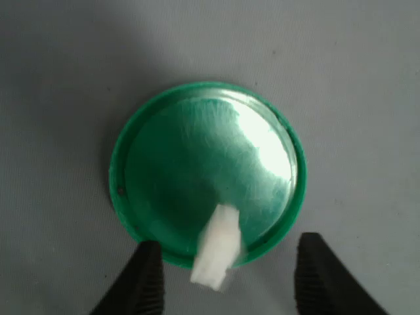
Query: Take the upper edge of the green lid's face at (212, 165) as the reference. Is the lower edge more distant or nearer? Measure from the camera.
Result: More distant
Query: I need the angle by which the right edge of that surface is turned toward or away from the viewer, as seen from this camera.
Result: 5 degrees away
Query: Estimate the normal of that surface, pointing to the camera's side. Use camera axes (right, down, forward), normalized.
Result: (0.07, 0.22, -0.97)
